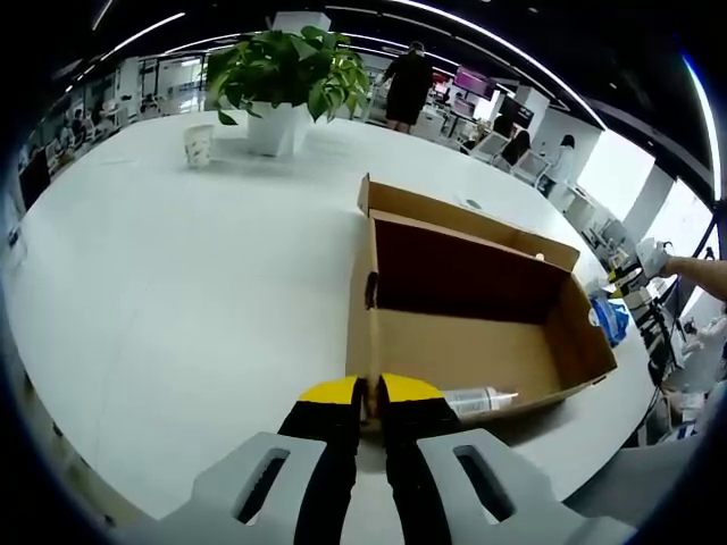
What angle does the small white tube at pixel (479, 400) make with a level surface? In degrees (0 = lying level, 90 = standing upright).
4°

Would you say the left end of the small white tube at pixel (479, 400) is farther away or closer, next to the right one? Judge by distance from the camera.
closer

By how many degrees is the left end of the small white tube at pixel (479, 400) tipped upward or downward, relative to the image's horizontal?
2° down

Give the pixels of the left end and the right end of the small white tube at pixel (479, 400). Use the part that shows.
(441, 401) and (517, 398)

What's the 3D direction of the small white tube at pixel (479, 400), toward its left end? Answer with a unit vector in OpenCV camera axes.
x=-0.96, y=-0.25, z=-0.15

